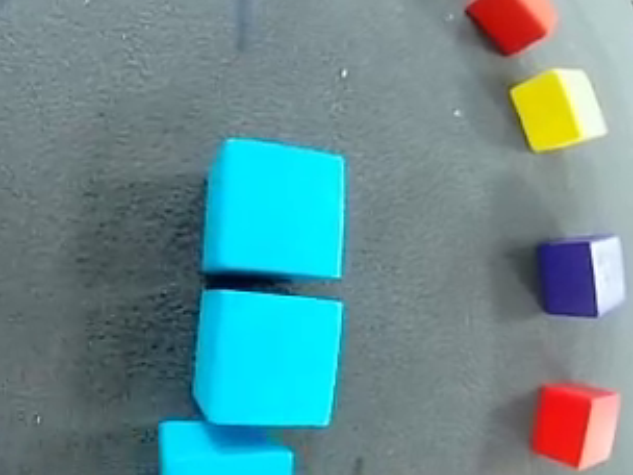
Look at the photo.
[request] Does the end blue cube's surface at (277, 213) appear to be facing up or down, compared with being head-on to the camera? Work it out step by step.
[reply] Normal (right, down, forward): x=0.36, y=-0.13, z=-0.92
Result: up
